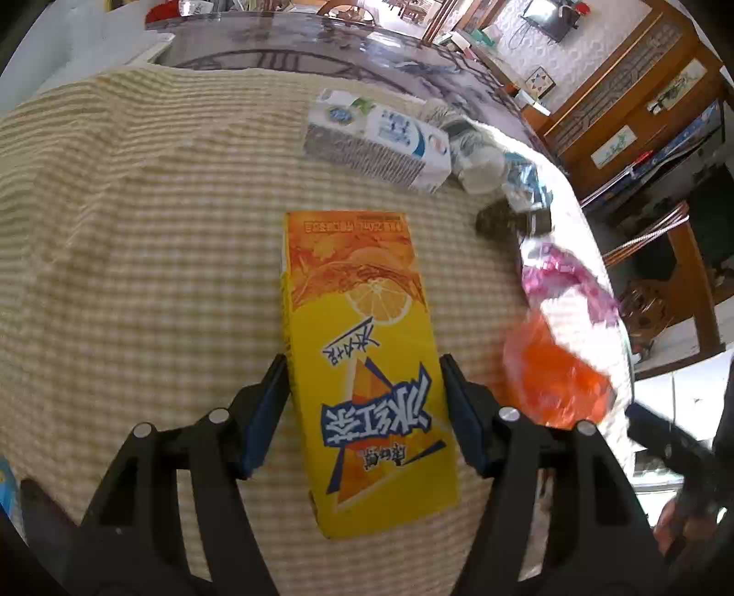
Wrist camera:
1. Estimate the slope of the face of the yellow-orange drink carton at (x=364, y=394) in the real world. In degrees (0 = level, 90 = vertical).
5°.
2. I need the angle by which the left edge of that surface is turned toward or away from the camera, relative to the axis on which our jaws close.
Toward by 12°.
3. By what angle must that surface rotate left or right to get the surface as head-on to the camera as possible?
Turn it left by 13°.
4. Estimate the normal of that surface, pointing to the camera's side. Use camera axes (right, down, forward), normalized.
x=0.23, y=-0.34, z=-0.91
